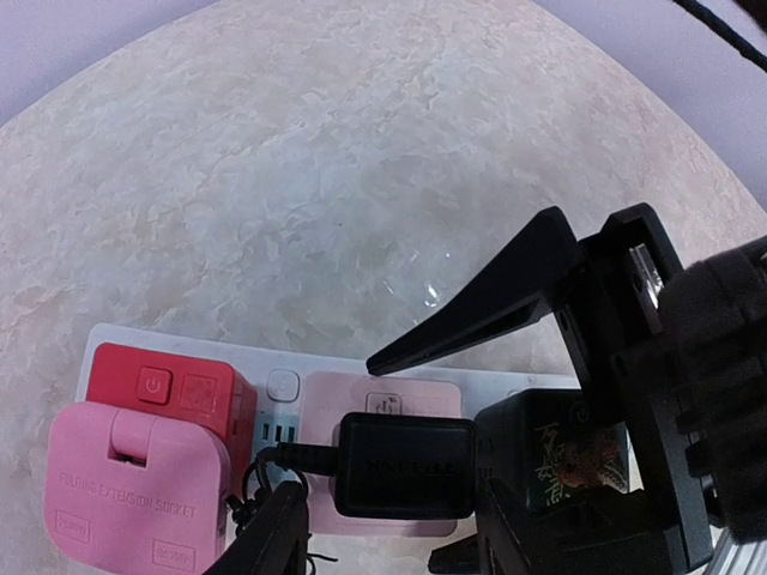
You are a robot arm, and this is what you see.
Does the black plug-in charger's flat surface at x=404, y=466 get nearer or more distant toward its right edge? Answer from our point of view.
More distant.
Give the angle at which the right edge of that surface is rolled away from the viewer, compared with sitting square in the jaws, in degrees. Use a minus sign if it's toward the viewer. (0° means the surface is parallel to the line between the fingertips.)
10
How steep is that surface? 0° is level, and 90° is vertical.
2°.
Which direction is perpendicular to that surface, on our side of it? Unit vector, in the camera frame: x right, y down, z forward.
[0.15, -0.42, -0.90]
